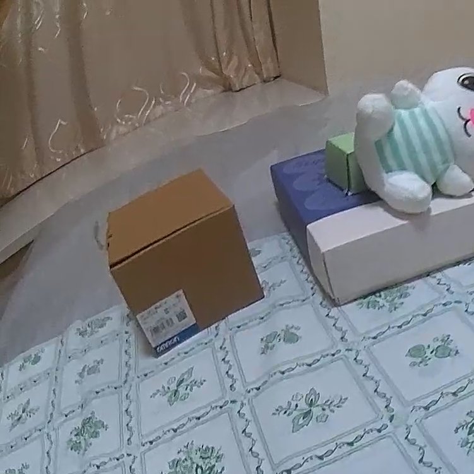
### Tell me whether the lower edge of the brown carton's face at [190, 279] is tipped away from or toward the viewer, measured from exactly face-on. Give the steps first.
Normal (right, down, forward): [0.25, 0.28, -0.93]
Result: away

